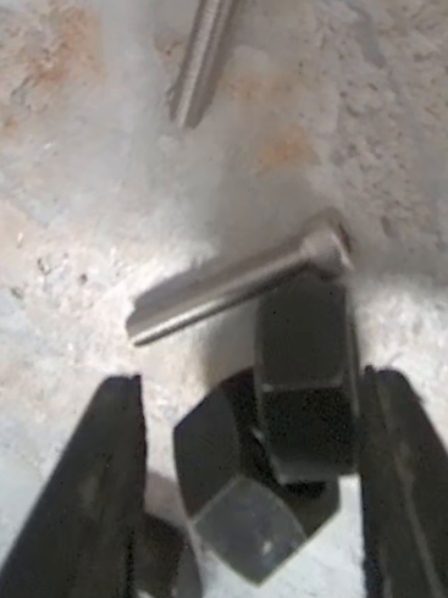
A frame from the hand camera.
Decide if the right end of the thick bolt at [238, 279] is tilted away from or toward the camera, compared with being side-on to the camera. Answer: toward
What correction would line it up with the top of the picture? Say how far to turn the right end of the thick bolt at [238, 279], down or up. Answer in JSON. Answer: {"turn": "down", "degrees": 23}
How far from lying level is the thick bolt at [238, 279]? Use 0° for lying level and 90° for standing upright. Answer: 1 degree
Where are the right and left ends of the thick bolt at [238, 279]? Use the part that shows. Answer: [347, 233] and [125, 327]
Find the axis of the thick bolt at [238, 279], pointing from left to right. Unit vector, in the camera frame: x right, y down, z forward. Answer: (0.88, -0.31, -0.36)
